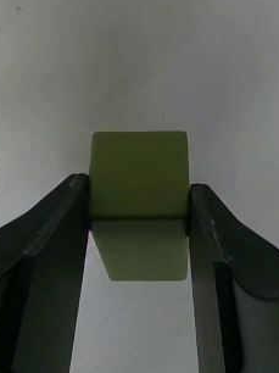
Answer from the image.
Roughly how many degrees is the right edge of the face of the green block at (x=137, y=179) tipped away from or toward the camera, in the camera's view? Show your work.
Normal (right, down, forward): [-0.06, -0.42, -0.90]
Result: toward by 4 deg
